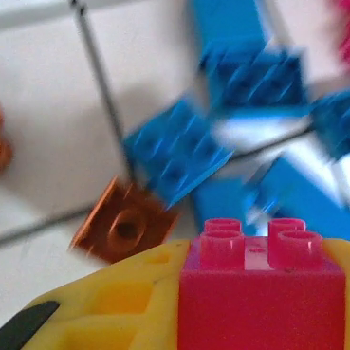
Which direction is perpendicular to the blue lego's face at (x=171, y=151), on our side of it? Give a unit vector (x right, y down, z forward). [-0.08, -0.09, -0.99]
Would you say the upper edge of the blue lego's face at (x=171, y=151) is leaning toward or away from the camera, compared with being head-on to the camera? Away from the camera
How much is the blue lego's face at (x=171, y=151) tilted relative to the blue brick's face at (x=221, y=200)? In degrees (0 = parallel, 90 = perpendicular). 7°
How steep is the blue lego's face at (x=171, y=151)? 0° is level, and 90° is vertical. 7°
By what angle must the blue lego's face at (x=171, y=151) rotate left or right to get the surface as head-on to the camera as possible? Turn it right by 5°
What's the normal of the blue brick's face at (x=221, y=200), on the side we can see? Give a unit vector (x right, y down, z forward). [0.04, -0.08, -1.00]
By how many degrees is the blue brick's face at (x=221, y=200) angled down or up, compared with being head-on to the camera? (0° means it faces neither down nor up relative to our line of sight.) Up by 1°
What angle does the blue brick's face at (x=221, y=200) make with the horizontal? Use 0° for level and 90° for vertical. 1°
